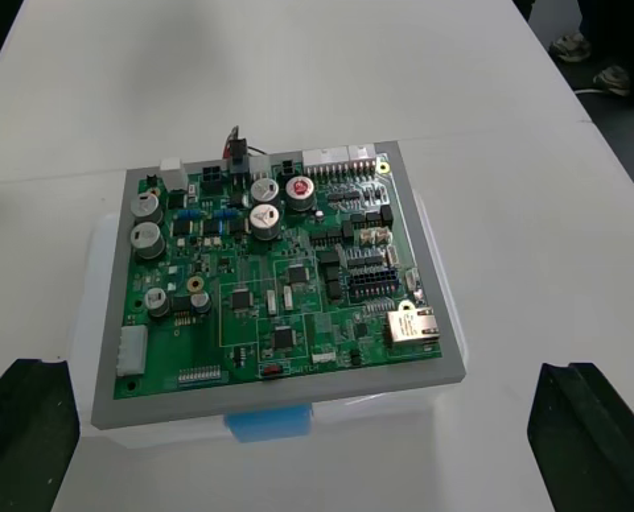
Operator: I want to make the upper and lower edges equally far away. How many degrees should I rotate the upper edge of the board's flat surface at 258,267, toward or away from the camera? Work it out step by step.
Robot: Normal (right, down, forward): x=-0.02, y=-0.45, z=-0.89
Result: turn it 26° toward the camera
